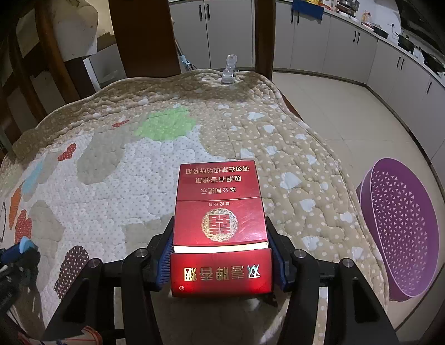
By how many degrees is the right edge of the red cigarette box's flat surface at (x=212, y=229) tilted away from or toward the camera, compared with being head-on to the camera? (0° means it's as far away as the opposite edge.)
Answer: toward the camera by 5°
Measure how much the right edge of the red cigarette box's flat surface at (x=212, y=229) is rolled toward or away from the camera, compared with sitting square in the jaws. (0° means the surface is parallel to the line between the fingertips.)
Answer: toward the camera by 3°
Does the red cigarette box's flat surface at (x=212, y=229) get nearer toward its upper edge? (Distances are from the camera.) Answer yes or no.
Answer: no
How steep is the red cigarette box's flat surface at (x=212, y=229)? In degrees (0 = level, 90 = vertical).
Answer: 3°
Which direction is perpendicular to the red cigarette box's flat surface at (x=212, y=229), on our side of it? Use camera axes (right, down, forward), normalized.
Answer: (-0.03, -0.61, -0.79)
